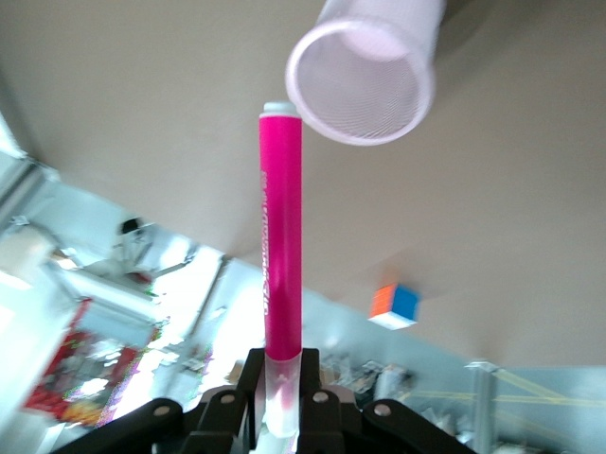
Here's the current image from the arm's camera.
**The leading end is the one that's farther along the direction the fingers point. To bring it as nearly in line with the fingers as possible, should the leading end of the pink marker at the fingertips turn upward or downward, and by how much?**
Turn it upward by 75°

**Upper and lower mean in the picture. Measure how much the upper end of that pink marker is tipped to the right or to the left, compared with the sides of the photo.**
0°

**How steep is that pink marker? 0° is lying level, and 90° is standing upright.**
39°

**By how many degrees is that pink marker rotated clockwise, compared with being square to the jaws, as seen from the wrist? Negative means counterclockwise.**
3

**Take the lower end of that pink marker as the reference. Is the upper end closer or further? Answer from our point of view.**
Closer

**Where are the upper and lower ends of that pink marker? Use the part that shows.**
(284, 102) and (282, 437)

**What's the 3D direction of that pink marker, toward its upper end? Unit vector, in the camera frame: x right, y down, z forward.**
x=0.02, y=-0.94, z=-0.34

